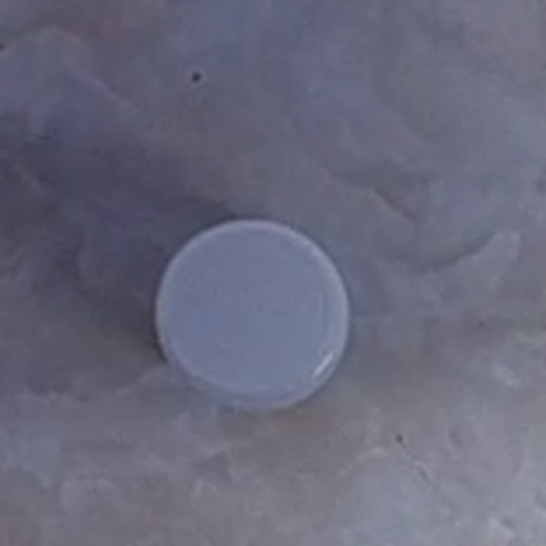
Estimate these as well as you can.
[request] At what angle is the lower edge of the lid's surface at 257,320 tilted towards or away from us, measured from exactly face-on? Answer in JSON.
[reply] {"direction": "towards", "degrees": 6}
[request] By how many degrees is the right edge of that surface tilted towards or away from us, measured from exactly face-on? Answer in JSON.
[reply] {"direction": "towards", "degrees": 2}
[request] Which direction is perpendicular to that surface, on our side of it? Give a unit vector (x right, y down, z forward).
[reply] x=-0.02, y=-0.14, z=-0.99
